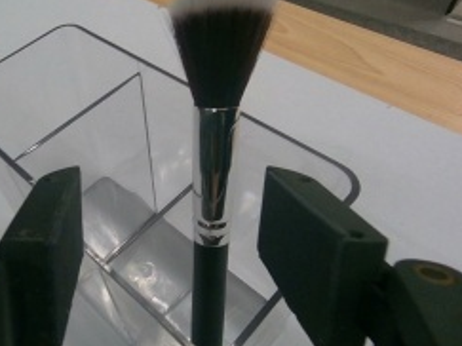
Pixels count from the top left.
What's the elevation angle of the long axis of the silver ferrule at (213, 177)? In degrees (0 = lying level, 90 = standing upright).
63°

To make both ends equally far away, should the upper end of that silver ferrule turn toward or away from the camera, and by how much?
turn it away from the camera by 26°

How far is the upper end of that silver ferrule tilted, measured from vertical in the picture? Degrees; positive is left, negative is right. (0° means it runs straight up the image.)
-2

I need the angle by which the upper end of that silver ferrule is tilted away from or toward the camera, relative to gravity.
away by 27°

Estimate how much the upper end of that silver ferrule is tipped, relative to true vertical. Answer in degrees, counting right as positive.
-1

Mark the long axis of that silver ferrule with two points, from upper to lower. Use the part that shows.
(216, 109) and (211, 244)

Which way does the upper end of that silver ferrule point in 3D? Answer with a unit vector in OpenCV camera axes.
x=0.05, y=-0.91, z=-0.41

